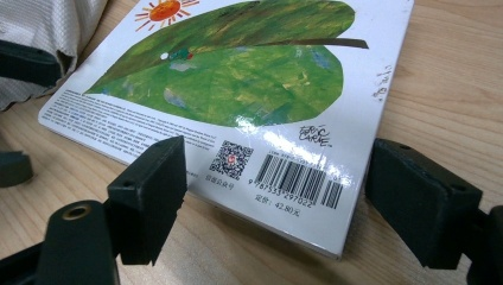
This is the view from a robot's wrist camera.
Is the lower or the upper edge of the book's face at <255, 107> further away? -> Upper.
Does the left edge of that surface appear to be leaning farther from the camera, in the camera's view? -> Yes.
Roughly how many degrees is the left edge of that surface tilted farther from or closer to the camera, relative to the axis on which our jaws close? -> 13 degrees farther.
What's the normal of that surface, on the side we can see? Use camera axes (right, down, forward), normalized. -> x=-0.22, y=-0.46, z=-0.86
